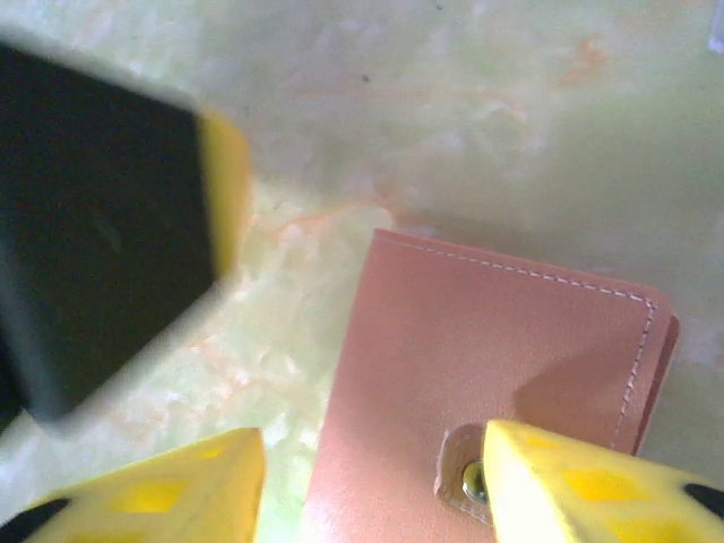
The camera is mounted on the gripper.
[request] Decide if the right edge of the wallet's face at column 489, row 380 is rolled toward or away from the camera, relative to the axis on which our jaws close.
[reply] toward
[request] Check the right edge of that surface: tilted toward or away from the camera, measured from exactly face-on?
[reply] toward
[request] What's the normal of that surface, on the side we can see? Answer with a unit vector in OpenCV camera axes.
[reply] [-0.52, -0.12, -0.85]
